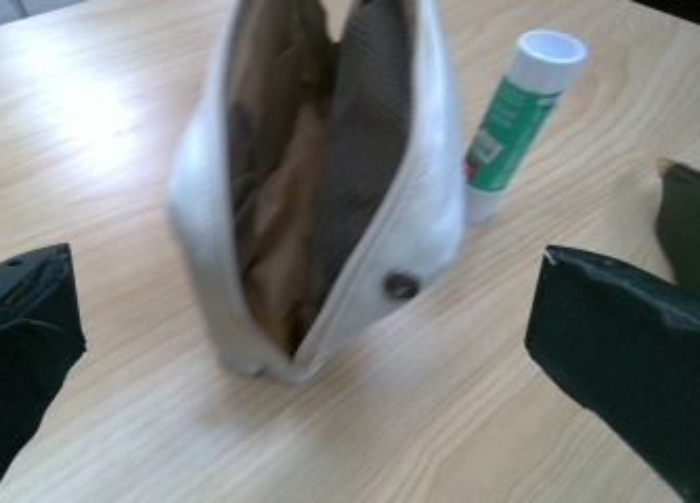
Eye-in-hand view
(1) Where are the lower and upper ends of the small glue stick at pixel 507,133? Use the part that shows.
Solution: 465,221 and 557,32
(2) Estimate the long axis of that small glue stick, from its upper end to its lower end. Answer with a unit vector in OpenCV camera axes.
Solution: [-0.13, 0.62, 0.77]
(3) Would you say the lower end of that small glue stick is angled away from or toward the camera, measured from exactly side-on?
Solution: Away.
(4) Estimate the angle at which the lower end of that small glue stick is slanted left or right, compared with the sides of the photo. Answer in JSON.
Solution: {"direction": "left", "degrees": 26}
